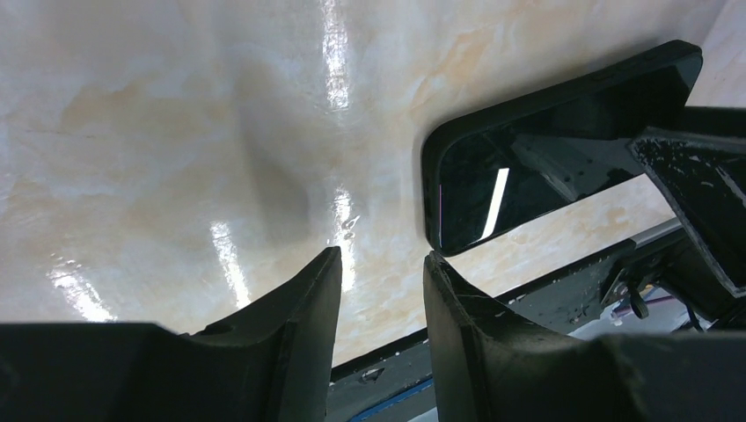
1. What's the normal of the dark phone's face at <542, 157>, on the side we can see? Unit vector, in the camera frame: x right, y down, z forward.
(0.41, 0.59, -0.70)
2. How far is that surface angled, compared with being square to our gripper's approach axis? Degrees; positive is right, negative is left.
25
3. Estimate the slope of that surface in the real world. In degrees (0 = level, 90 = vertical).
2 degrees
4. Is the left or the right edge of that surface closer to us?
left
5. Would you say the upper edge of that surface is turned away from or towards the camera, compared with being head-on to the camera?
towards
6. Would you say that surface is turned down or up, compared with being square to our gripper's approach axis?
up
